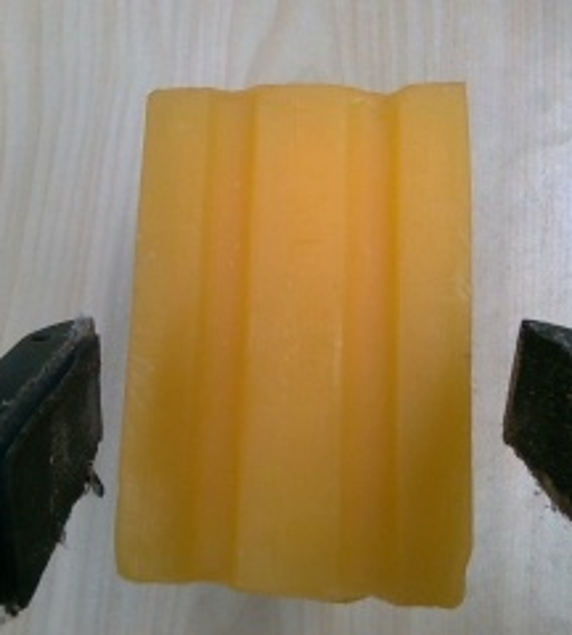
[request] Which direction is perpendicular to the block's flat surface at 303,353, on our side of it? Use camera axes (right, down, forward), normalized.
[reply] [-0.05, -0.12, -0.99]
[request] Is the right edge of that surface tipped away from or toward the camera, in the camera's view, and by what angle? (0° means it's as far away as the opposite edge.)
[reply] 1° toward the camera
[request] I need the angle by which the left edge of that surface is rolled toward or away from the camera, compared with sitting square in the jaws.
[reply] 6° away from the camera
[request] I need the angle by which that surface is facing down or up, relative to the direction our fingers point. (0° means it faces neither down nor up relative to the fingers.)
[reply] 24° up
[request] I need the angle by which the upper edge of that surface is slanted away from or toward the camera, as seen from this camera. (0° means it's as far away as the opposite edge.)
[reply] 3° away from the camera
